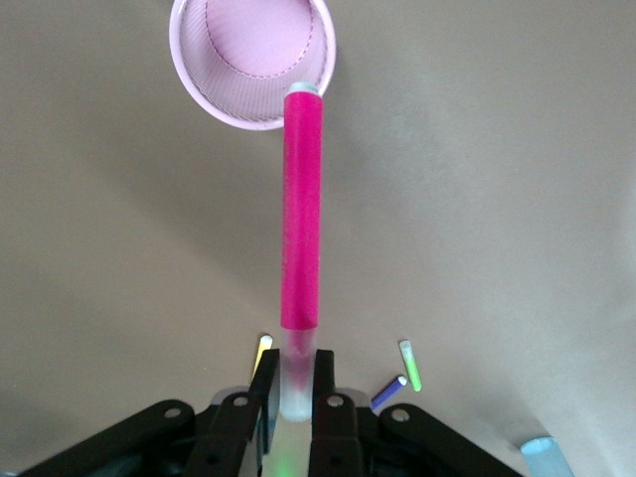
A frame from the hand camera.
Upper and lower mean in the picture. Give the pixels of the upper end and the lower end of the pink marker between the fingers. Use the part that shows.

304,82 and 297,420

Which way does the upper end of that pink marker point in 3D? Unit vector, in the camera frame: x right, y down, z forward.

x=0.03, y=-0.99, z=-0.17

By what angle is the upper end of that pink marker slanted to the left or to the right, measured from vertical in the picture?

1 degree to the right.

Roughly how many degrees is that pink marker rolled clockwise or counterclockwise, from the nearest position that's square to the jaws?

3 degrees clockwise.

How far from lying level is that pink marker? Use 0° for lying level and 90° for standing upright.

29 degrees.

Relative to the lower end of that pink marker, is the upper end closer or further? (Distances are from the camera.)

Closer.

